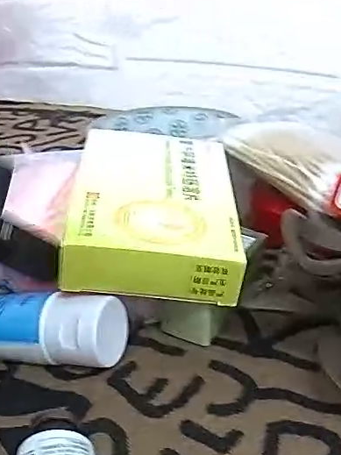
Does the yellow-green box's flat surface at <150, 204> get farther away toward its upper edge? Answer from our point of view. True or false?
true
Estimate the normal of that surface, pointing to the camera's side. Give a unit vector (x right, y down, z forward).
x=0.10, y=-0.87, z=-0.48
